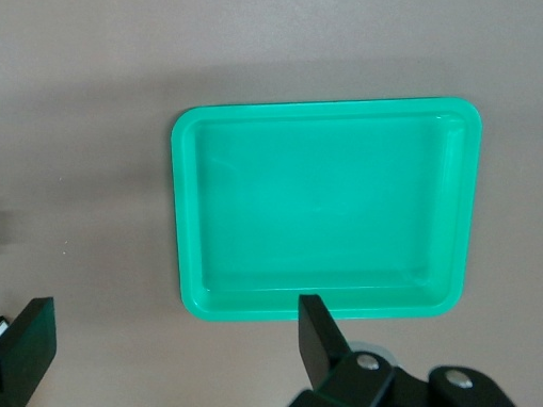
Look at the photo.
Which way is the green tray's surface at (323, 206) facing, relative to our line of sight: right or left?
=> right
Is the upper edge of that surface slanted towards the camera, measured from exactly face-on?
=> yes
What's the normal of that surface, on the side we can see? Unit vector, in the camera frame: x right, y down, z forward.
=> [0.11, 0.36, -0.93]
